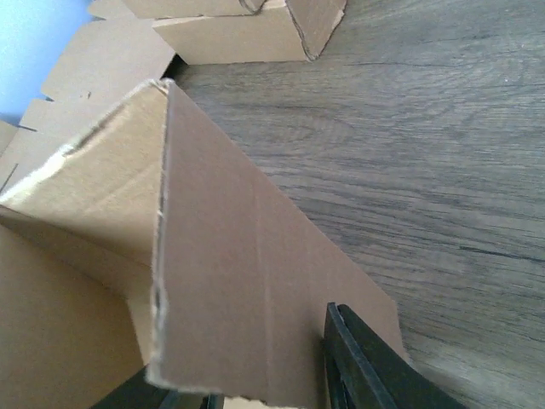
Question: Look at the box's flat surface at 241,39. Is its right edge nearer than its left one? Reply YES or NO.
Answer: YES

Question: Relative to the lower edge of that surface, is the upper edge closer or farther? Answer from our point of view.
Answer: closer

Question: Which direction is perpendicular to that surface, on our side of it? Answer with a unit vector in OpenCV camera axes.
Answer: [-0.38, 0.91, -0.18]

